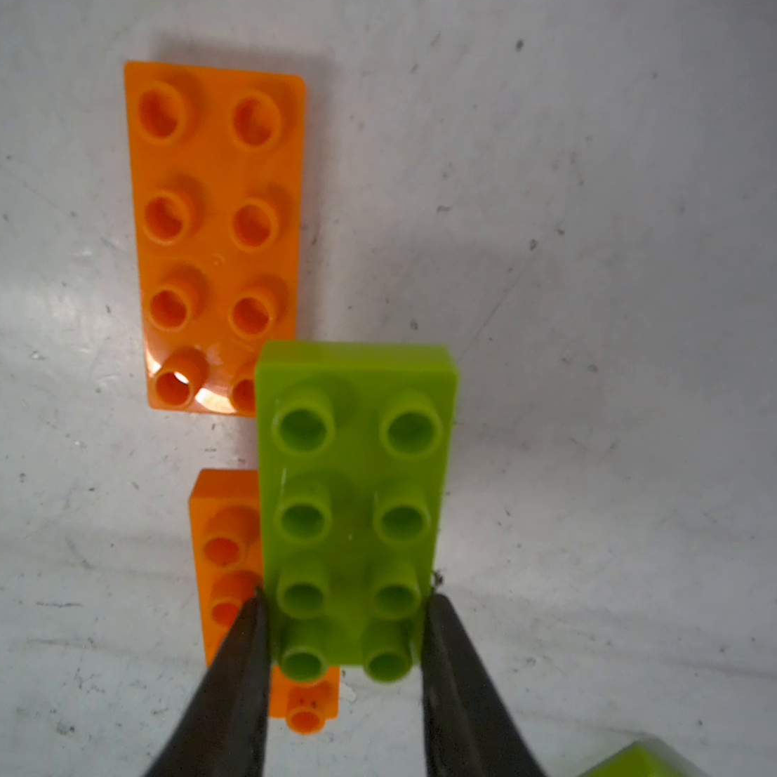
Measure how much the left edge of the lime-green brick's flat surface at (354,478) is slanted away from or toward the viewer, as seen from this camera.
toward the viewer by 1 deg
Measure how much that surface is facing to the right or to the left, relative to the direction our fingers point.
to the right by 1 deg
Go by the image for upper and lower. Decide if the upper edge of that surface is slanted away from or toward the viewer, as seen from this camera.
toward the viewer
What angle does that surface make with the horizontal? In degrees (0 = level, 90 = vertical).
2 deg
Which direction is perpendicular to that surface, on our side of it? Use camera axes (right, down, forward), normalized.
(0.08, 0.40, -0.91)
